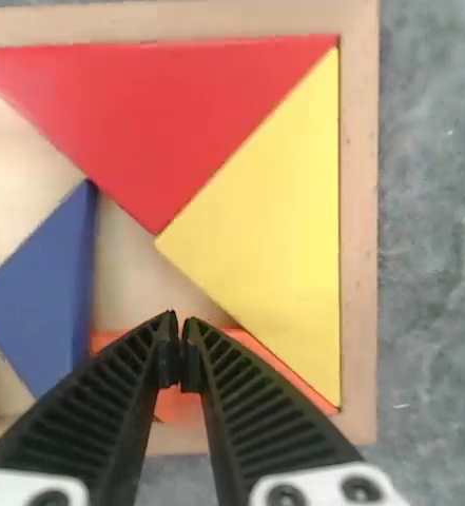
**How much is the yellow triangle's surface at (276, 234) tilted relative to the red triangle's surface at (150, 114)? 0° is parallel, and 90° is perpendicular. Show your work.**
Normal (right, down, forward): [0.05, 0.16, -0.99]
Other normal: [0.03, 0.13, -0.99]
Result: 2 degrees

